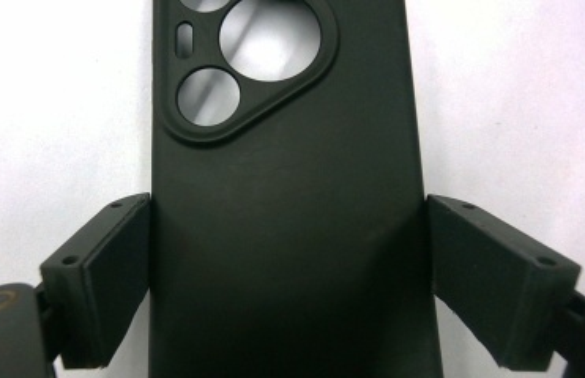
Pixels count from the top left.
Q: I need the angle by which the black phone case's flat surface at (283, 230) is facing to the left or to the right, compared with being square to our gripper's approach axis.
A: 1 degree to the left.
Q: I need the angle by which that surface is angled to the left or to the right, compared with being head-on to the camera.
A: 3 degrees to the right.
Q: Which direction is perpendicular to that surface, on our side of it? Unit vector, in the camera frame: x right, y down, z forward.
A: [0.08, -0.11, -0.99]
